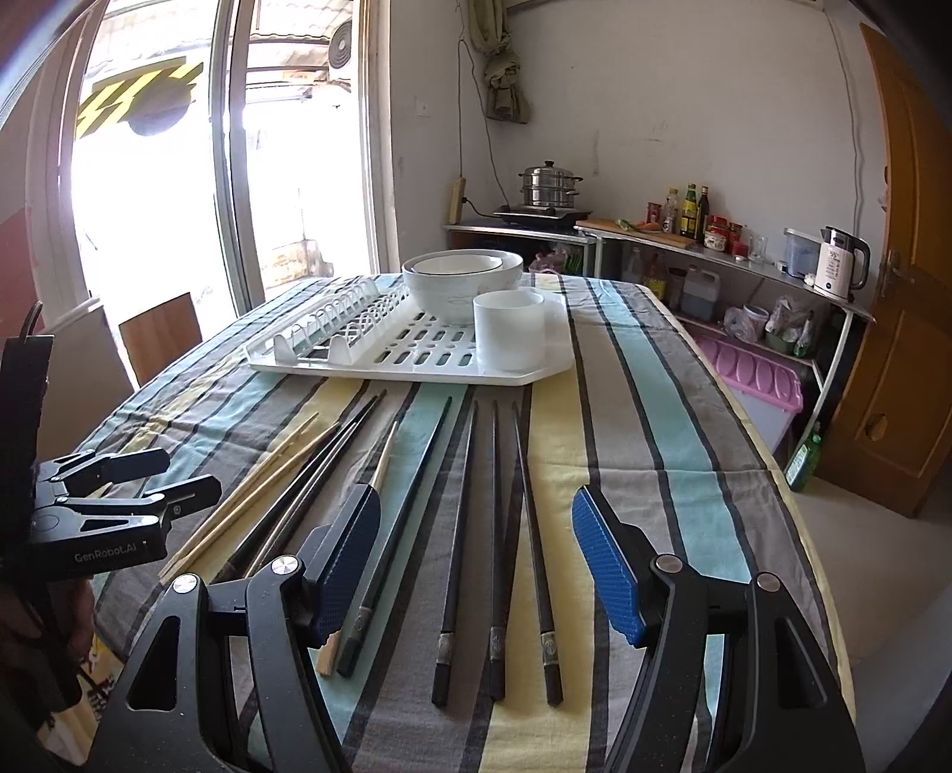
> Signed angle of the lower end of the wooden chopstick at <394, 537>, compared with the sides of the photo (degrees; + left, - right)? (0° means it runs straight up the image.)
21
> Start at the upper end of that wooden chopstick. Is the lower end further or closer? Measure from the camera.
closer
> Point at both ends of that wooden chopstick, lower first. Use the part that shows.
<342, 675> and <449, 397>
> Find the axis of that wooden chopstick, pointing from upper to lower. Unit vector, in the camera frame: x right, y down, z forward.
(-0.16, 0.52, -0.84)
